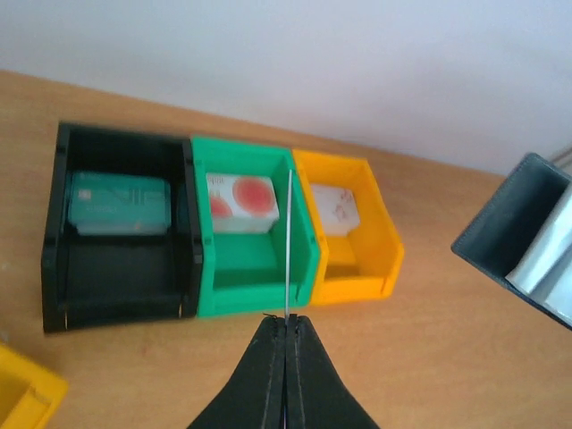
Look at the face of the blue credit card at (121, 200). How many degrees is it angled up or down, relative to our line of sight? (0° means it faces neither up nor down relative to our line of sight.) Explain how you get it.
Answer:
Normal (right, down, forward): x=0.42, y=-0.45, z=-0.79
Result: Up by 28°.
